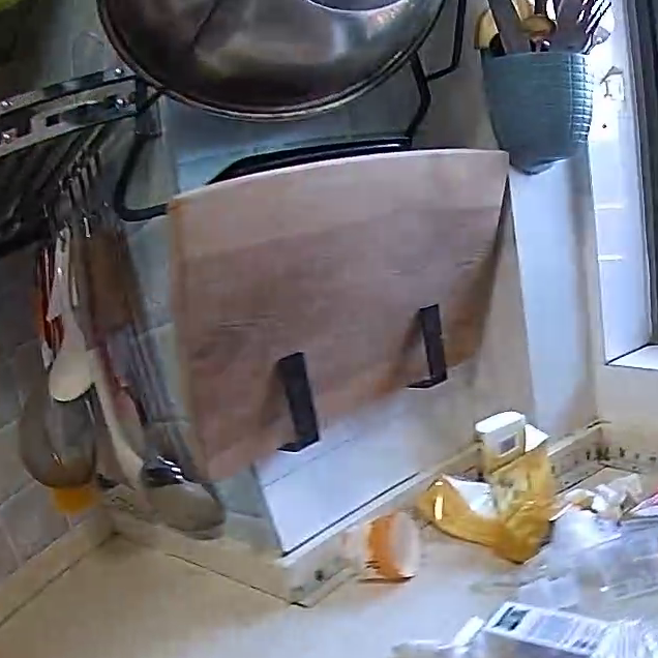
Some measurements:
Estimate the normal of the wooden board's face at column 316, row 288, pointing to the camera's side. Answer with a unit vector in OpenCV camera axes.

x=0.61, y=0.30, z=-0.73

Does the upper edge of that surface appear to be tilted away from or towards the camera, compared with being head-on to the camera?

Towards.

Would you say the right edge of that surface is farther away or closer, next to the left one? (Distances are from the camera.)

Farther away.

